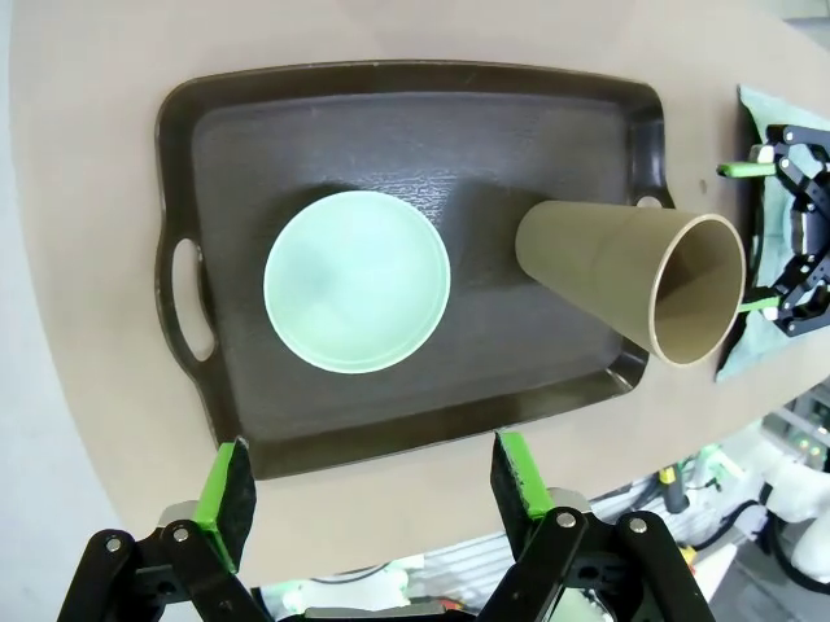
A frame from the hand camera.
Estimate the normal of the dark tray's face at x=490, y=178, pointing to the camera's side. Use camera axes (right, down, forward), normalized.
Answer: (0.29, 0.29, -0.91)
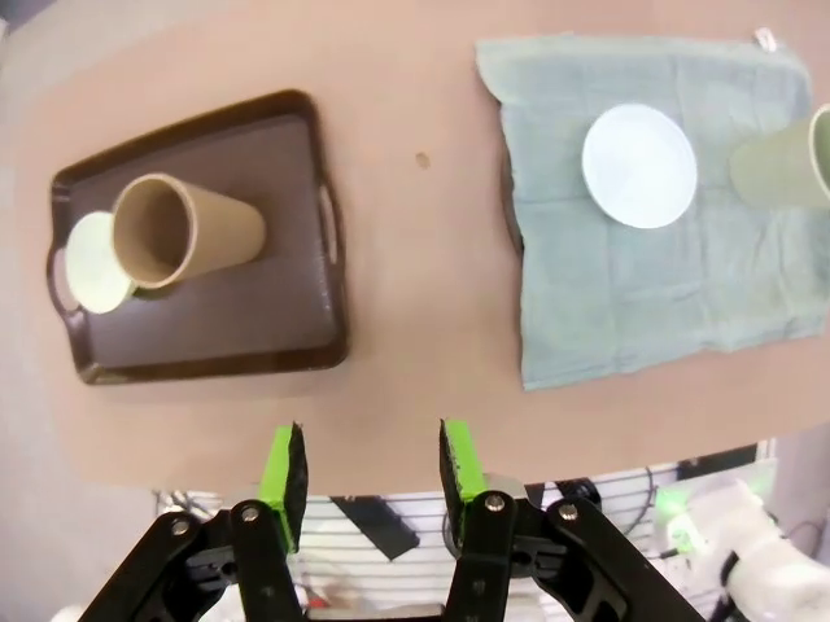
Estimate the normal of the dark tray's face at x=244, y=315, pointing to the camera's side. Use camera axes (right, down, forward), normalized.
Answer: (-0.10, 0.14, -0.99)
